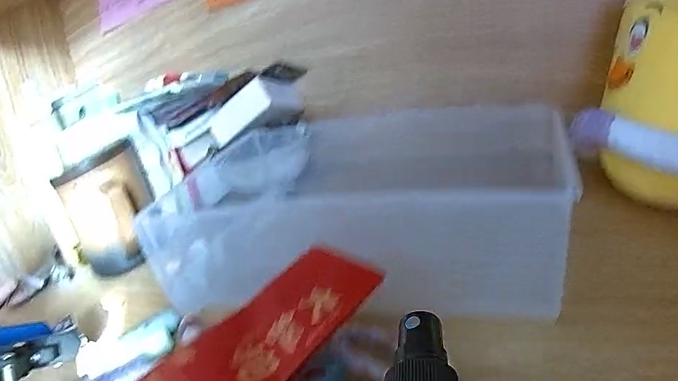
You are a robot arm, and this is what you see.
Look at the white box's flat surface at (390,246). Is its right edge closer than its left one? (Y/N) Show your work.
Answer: Normal (right, down, forward): x=-0.33, y=0.49, z=-0.81
Result: Y
